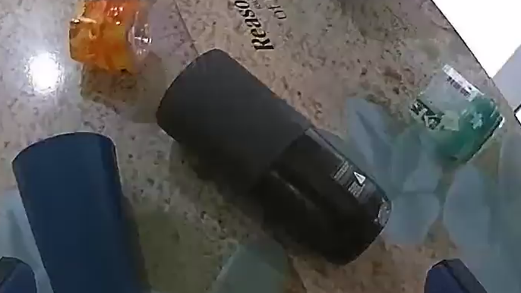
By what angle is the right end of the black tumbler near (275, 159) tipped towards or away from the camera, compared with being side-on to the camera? 4 degrees towards
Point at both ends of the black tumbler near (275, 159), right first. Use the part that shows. (367, 247) and (183, 70)
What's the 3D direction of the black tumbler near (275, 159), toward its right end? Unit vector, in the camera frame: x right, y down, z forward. [0.72, 0.69, -0.11]
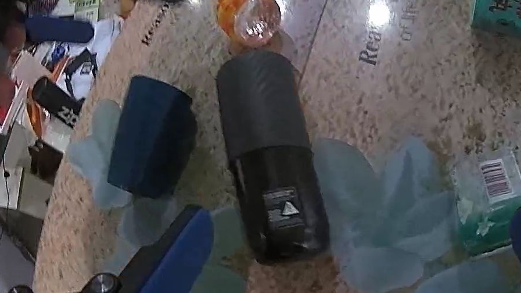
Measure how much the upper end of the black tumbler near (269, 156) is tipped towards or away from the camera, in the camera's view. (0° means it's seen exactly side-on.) 20 degrees away
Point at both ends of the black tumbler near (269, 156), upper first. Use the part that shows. (253, 51) and (291, 261)
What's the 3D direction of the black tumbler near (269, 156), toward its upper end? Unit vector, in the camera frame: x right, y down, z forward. [-0.15, -0.93, 0.34]
